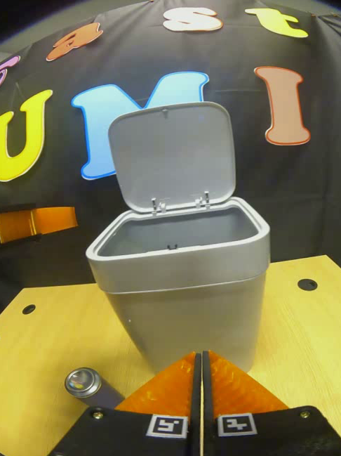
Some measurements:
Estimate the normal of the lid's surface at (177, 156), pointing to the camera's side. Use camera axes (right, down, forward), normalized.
[-0.13, 0.45, -0.88]
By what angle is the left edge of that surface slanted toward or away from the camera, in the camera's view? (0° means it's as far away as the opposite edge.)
7 degrees away
